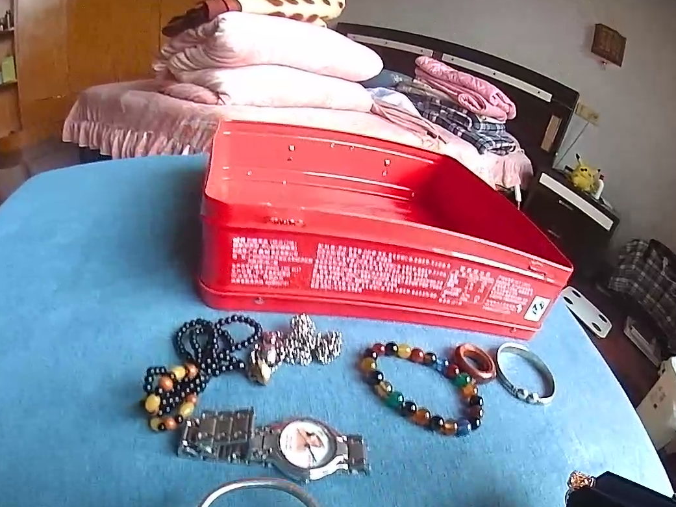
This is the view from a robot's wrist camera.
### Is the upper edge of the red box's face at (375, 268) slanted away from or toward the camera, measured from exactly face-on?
toward

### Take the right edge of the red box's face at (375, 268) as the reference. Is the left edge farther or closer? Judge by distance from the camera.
closer

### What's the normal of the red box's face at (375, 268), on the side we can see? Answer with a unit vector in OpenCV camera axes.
[0.19, 0.49, -0.85]

